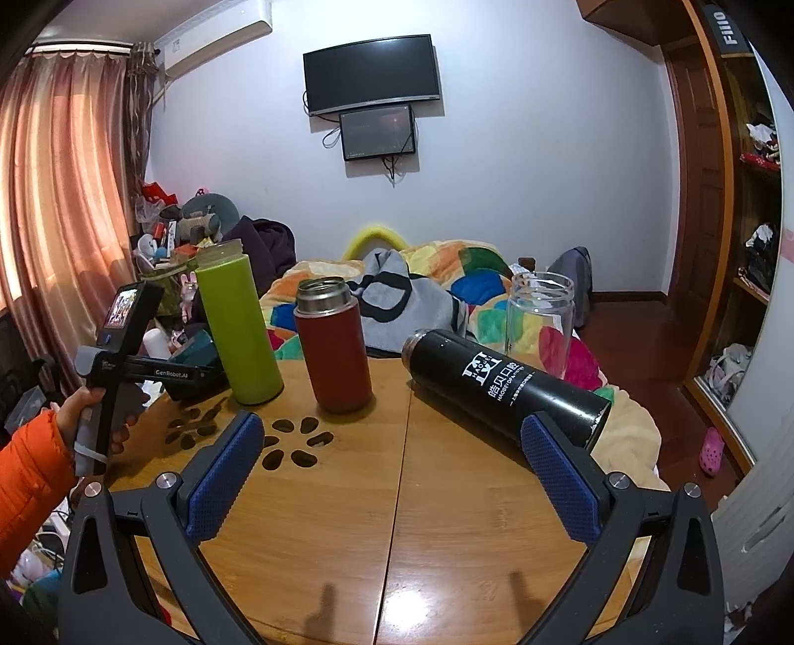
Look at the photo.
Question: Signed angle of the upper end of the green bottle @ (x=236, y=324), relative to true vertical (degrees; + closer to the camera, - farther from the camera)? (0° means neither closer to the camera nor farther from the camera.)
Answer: 0

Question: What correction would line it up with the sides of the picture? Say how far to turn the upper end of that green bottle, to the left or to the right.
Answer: Turn it 18° right

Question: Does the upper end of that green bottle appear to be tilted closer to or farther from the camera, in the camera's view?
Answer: Closer

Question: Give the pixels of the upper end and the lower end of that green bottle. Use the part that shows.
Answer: (x=214, y=245) and (x=265, y=402)

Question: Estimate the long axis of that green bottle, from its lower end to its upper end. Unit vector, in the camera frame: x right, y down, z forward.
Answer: x=-0.12, y=-0.91, z=-0.40

